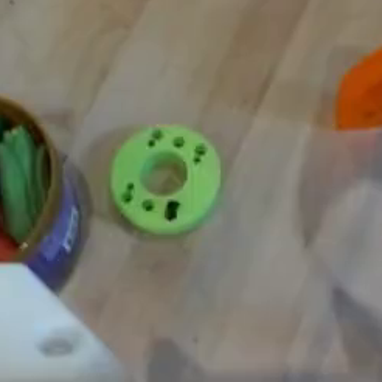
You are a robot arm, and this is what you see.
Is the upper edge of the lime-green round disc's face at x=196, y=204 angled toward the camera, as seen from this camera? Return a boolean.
False
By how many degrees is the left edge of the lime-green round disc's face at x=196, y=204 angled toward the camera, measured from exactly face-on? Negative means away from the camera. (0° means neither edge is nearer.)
-5
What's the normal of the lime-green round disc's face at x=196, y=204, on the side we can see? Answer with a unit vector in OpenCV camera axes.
(-0.09, -0.42, -0.90)
